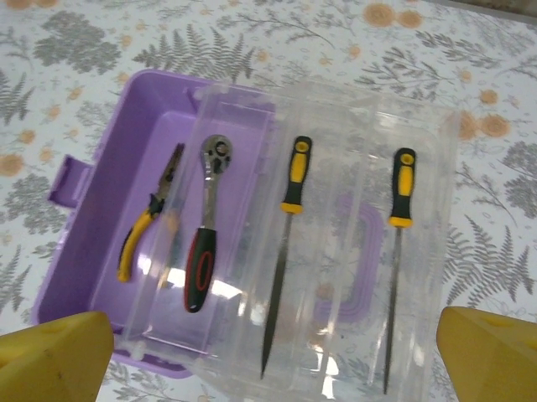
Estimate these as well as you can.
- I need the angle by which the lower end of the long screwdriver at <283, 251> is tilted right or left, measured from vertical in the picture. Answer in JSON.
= {"direction": "left", "degrees": 10}
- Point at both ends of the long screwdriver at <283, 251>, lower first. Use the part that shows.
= <260, 378> and <304, 136>
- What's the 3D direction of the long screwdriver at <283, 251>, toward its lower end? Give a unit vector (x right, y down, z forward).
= x=-0.19, y=0.96, z=-0.19
